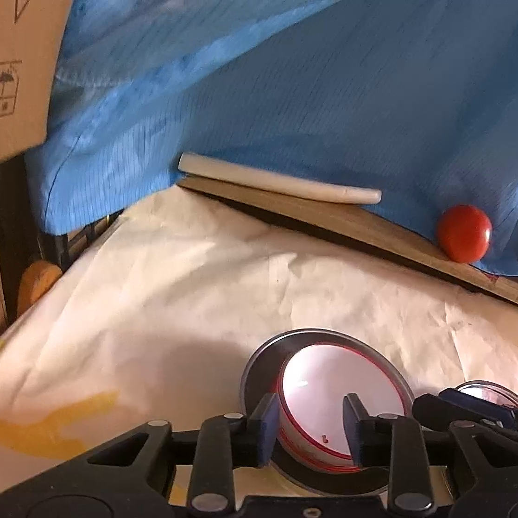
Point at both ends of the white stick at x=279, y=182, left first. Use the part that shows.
x=178, y=165 and x=378, y=206

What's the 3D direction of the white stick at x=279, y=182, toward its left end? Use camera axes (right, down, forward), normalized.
[-0.97, -0.15, -0.17]

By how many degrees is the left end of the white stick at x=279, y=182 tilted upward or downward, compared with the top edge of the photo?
11° upward.

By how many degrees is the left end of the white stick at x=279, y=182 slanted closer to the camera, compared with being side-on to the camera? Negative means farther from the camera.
12

